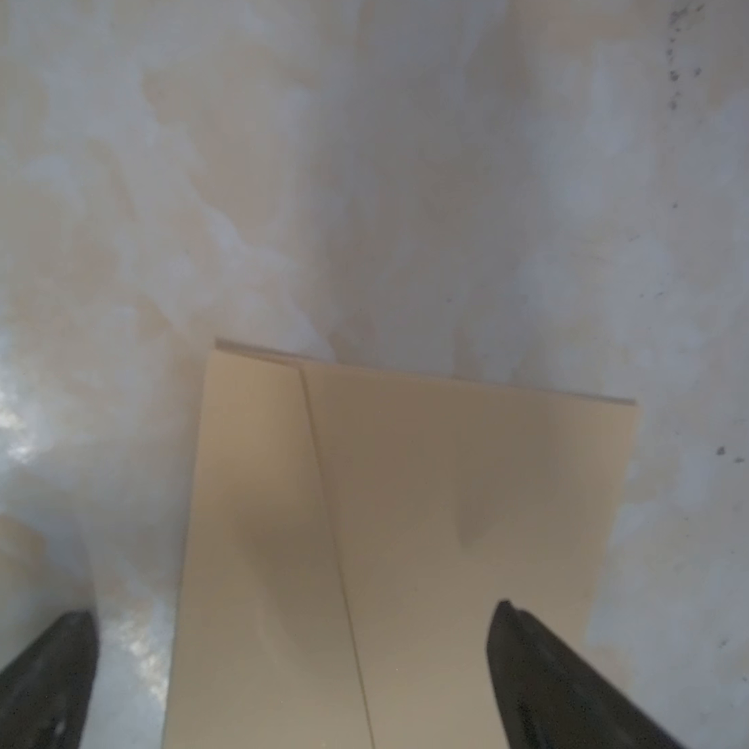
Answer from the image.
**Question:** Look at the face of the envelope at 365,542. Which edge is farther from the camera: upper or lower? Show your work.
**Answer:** Normal (right, down, forward): [0.40, 0.16, -0.90]
Result: lower

